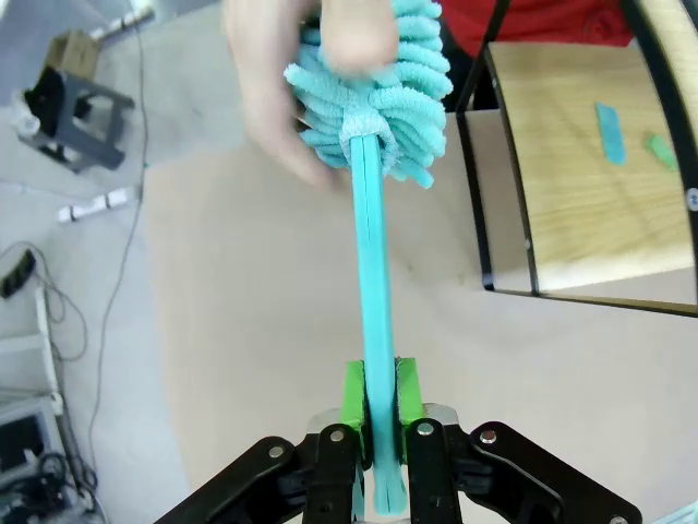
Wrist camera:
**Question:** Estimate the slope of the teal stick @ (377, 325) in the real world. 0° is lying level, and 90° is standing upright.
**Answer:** 3 degrees.

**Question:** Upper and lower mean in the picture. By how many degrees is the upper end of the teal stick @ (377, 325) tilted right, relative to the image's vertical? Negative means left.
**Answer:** -4

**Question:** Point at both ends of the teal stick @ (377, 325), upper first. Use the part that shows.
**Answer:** (363, 136) and (388, 515)

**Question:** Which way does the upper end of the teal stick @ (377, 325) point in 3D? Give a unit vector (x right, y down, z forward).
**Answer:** [-0.07, -0.99, 0.10]

